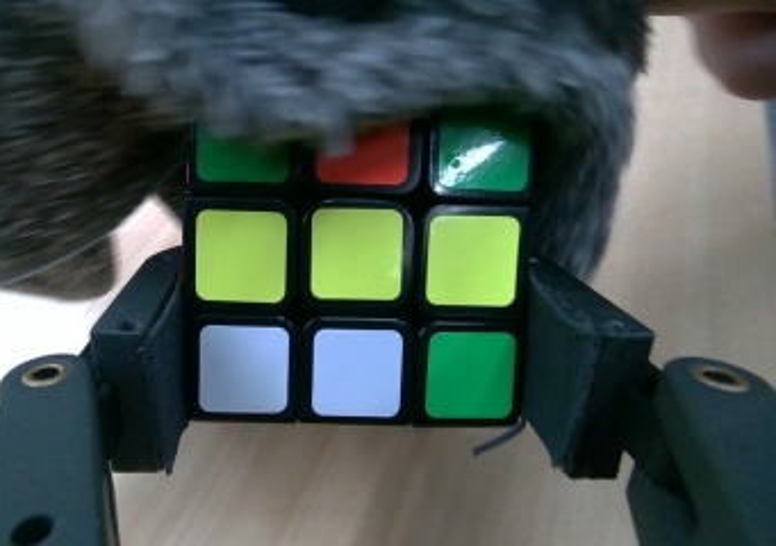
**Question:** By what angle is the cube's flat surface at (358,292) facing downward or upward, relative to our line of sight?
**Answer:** 7 degrees downward

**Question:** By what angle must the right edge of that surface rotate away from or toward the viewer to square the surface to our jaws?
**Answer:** turn it 2 degrees away from the viewer

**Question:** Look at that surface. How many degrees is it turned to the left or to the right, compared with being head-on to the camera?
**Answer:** 5 degrees to the right

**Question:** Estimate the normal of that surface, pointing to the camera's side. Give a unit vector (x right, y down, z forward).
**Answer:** x=0.14, y=0.08, z=-0.99

